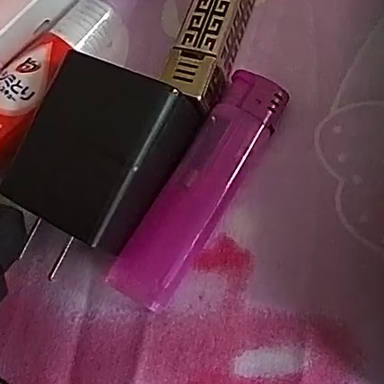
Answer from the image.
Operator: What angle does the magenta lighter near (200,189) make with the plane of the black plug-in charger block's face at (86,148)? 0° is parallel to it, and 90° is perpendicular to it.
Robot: 8 deg
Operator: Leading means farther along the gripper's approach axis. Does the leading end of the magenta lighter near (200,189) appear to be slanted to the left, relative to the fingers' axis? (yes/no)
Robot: no
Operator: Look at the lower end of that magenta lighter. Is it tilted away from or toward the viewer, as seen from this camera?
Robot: toward
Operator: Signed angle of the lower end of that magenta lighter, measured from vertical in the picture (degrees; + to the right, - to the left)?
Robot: -32
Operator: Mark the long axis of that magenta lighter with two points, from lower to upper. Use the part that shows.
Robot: (130,298) and (267,78)
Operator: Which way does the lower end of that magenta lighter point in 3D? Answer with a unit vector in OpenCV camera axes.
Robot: [-0.51, 0.83, -0.21]
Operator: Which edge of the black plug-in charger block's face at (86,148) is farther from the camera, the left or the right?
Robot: left
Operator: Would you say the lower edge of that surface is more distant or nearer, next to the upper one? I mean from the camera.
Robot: nearer
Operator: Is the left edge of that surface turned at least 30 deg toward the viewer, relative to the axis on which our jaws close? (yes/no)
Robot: no
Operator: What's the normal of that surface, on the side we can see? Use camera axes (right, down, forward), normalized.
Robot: [-0.21, -0.20, -0.96]
